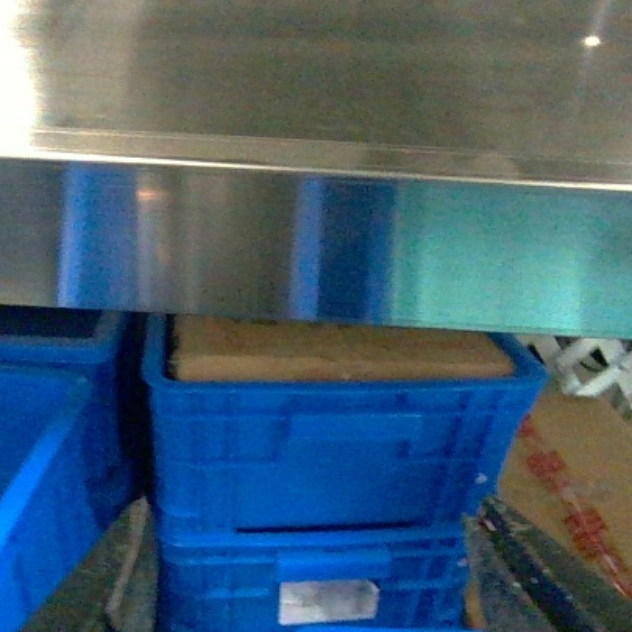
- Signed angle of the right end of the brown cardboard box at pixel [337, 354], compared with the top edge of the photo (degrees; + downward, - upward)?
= 2
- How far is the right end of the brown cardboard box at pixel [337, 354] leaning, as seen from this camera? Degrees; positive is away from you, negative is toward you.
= 13
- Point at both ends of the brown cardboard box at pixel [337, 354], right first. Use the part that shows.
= [513, 359] and [171, 349]
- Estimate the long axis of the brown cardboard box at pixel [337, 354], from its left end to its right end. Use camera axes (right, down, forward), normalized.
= [0.98, 0.04, 0.17]
